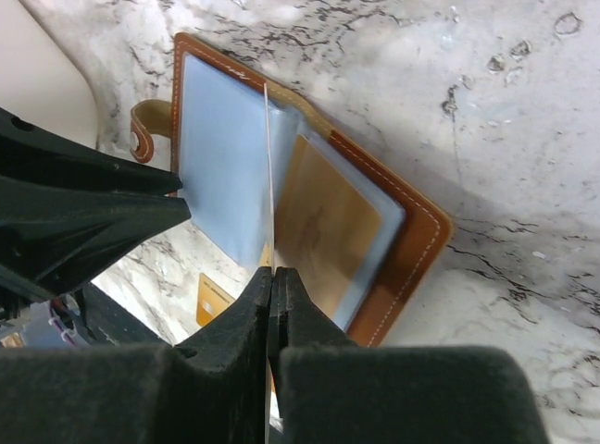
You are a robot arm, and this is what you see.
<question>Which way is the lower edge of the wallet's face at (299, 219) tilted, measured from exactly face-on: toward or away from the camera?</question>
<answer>Away</answer>
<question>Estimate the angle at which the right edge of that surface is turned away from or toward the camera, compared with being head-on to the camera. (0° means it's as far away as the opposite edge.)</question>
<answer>Toward by 44 degrees</answer>
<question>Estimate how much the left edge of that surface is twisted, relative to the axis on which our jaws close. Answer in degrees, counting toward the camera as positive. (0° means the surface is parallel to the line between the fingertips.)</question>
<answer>-43</answer>
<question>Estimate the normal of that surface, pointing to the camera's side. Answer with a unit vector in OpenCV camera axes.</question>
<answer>x=-0.66, y=0.30, z=-0.69</answer>
